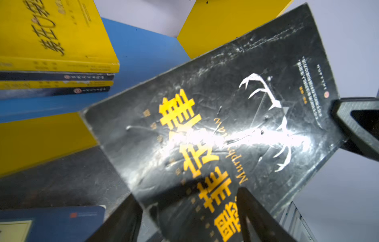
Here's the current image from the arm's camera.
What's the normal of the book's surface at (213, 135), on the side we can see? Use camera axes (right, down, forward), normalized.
(0.37, -0.03, -0.93)
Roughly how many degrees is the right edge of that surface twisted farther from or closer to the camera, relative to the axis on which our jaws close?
Farther by 20°
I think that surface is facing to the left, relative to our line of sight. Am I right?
Nope
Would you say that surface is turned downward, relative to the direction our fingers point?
Nope
